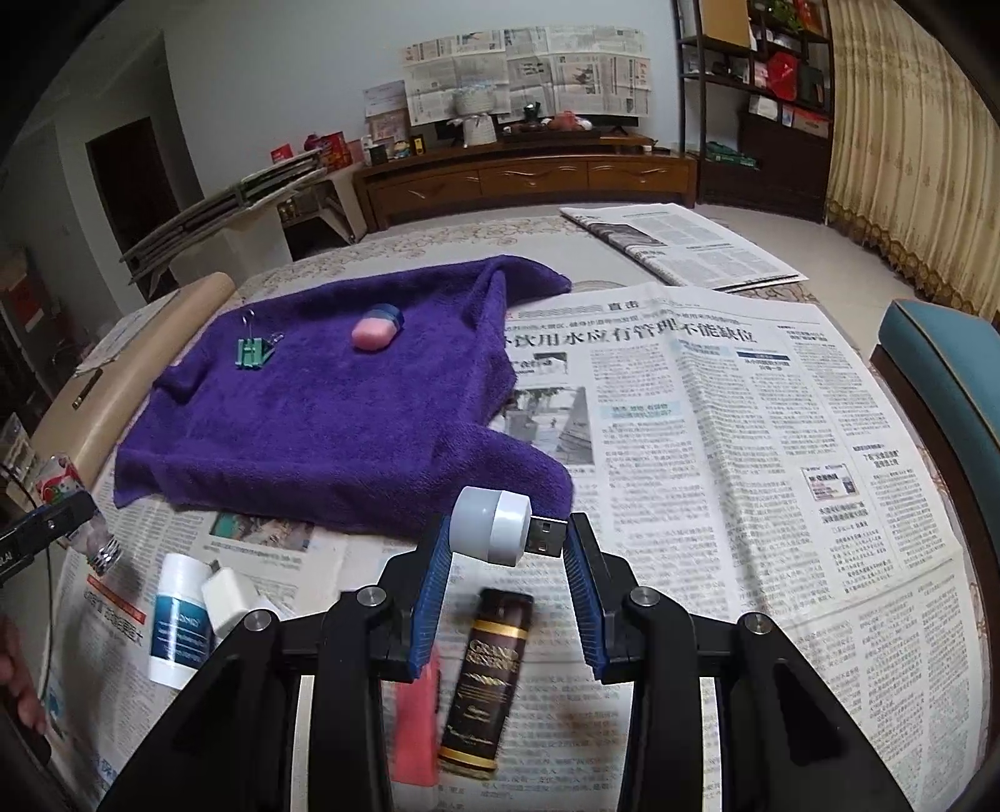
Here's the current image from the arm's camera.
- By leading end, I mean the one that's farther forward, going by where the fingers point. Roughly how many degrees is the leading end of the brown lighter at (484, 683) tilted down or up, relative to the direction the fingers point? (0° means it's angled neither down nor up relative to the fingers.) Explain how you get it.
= Ends: upper (507, 590); lower (461, 774)
Axis, lower to upper (right, down, forward): [0.22, -0.71, 0.67]
Fingers: [0.02, -0.20, 0.98]
Result: 35 degrees up
